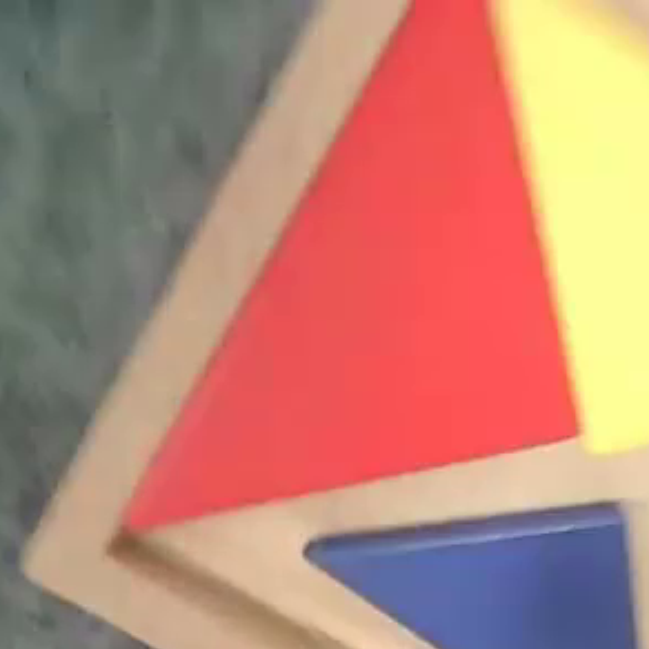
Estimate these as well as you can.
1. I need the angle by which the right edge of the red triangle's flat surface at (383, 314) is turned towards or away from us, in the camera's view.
3° towards us
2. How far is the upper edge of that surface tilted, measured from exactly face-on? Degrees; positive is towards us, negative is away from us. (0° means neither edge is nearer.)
5
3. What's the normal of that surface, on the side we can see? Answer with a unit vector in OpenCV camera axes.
x=-0.11, y=0.11, z=-0.99
